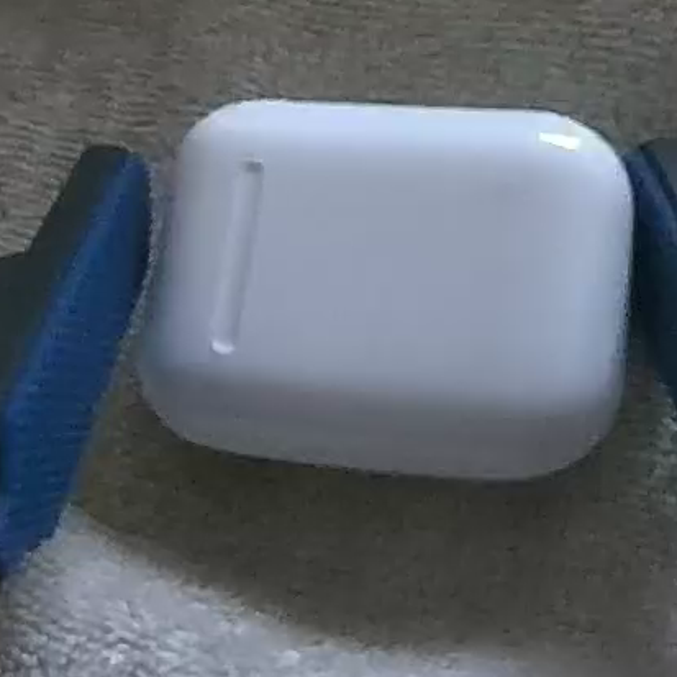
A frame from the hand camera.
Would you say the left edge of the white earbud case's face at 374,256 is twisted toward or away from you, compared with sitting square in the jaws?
away from me

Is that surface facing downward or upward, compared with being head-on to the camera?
upward

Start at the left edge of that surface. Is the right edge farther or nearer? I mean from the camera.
nearer

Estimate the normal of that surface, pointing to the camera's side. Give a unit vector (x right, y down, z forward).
(-0.22, -0.13, -0.97)

